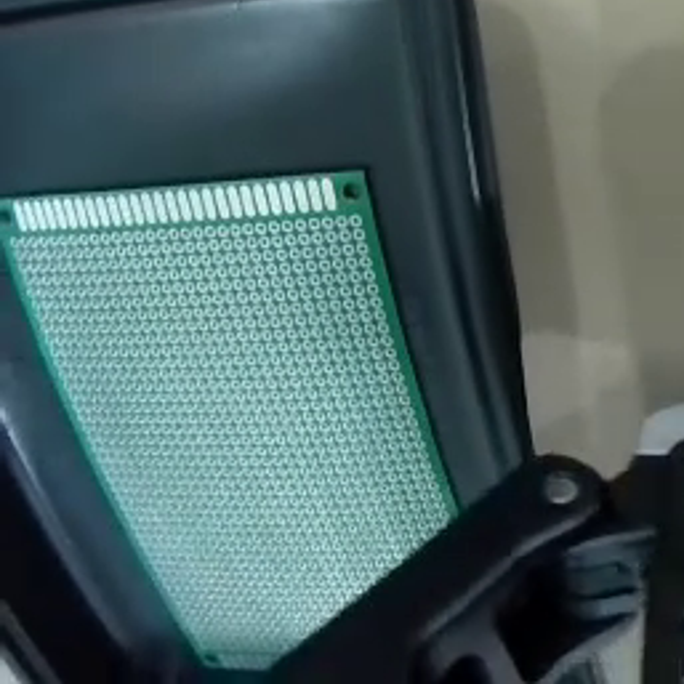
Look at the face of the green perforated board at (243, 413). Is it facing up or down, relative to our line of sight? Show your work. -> Normal (right, down, forward): [-0.22, 0.53, -0.81]
Result: Down
